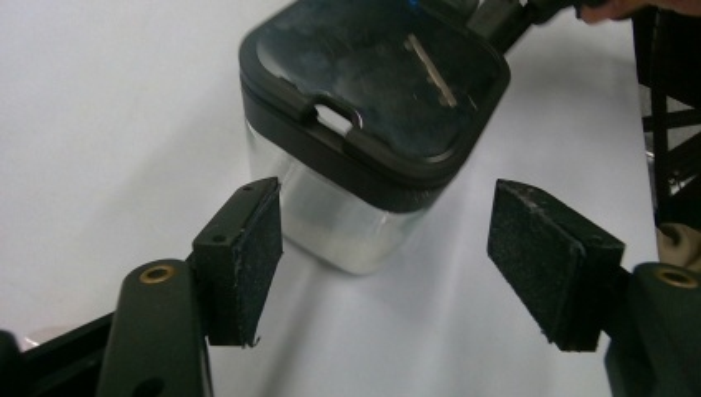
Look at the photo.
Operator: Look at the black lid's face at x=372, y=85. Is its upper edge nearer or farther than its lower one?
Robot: Farther.
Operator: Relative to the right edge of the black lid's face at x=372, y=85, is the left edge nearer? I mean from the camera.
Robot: Yes.
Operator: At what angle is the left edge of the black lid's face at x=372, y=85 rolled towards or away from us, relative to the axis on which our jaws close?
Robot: Towards by 11 degrees.
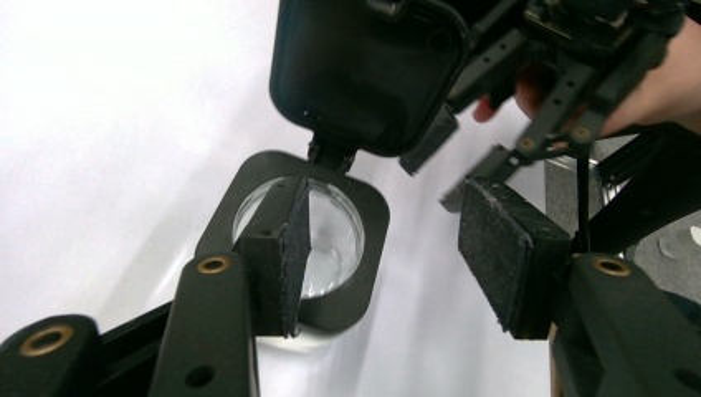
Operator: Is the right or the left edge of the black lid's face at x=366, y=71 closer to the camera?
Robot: Right.
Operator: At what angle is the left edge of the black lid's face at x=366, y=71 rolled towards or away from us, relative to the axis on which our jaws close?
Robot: Away by 13 degrees.
